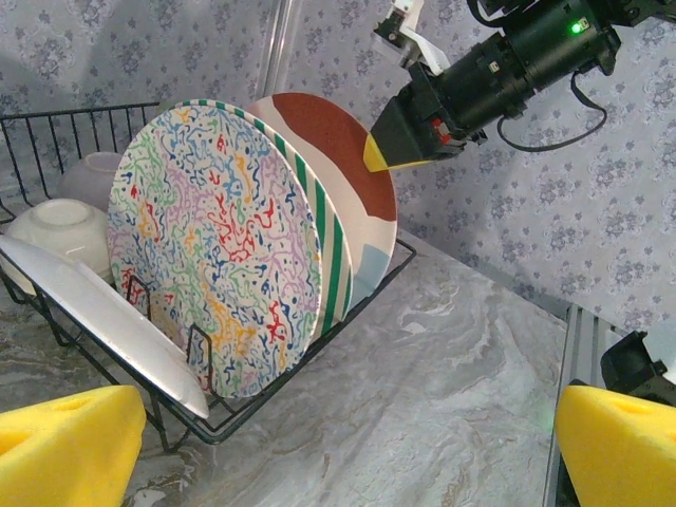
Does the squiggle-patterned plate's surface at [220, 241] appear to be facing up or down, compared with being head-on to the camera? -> down
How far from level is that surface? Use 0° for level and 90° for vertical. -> 78 degrees
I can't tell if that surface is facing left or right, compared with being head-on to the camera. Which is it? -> left
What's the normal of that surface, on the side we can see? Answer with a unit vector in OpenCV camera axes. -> [-0.49, 0.17, -0.86]
